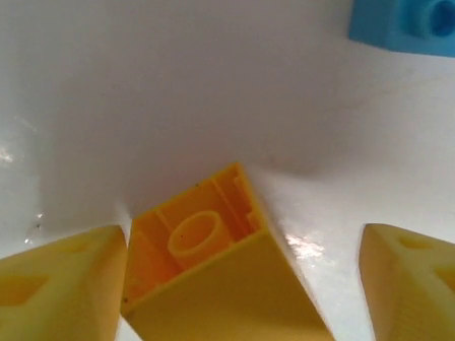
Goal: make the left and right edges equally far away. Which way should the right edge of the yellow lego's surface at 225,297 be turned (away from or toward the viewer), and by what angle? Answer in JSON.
{"turn": "toward", "degrees": 11}
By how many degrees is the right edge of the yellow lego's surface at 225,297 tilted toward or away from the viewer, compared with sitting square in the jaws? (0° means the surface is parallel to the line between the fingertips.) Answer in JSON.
{"direction": "away", "degrees": 10}
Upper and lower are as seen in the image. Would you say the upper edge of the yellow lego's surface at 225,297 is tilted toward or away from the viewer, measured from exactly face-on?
Toward
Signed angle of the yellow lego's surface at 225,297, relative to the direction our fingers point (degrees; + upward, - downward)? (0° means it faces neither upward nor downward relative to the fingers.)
12
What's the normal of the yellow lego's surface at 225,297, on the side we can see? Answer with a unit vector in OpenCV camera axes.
x=0.14, y=0.40, z=-0.90
